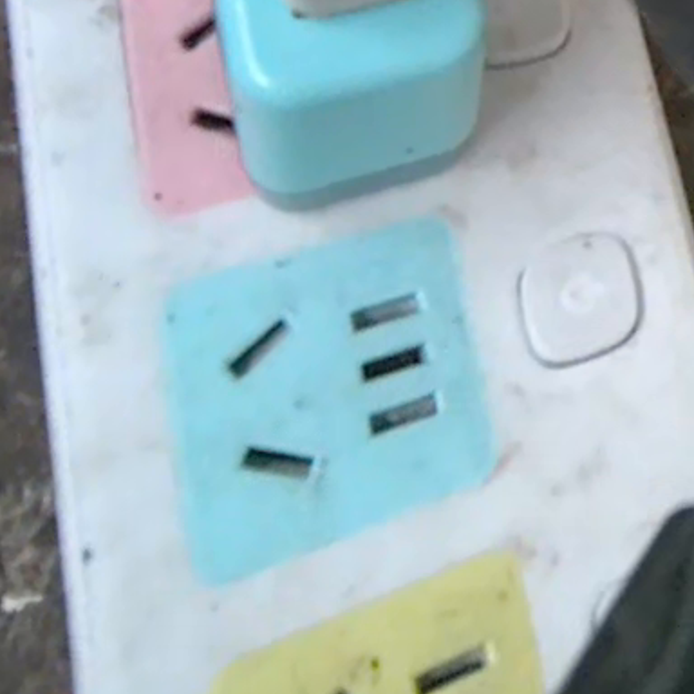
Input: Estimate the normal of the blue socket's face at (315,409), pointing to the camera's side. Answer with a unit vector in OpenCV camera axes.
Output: (-0.02, -0.16, -0.99)
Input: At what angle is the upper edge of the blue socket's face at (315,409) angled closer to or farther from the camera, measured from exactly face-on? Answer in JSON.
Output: {"direction": "farther", "degrees": 7}
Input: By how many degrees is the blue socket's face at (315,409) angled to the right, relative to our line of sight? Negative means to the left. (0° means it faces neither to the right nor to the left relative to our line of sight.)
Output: -2
